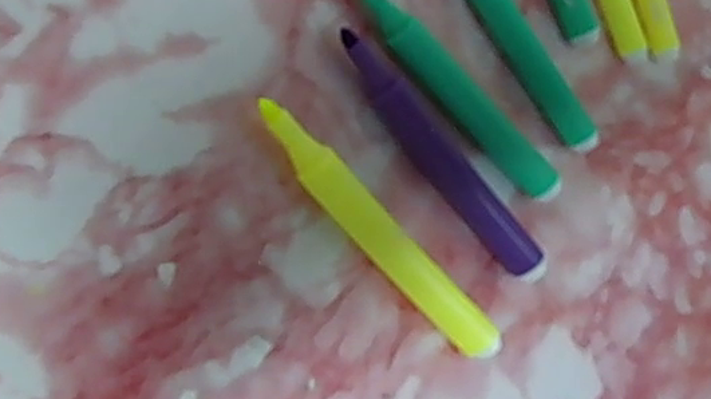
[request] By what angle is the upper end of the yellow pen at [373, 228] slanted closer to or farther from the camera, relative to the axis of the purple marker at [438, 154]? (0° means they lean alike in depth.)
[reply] 2 degrees closer to the camera
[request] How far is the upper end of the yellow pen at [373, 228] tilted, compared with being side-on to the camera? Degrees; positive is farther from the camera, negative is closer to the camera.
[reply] -21
